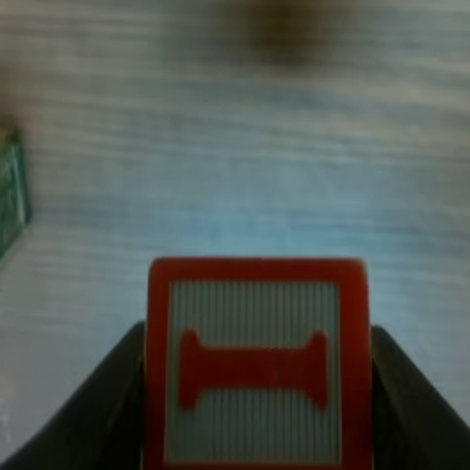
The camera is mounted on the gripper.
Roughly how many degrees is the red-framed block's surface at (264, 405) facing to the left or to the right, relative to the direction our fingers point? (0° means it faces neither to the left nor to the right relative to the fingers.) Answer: 1° to the right
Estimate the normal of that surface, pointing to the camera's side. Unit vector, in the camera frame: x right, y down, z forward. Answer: x=-0.03, y=-0.07, z=-1.00
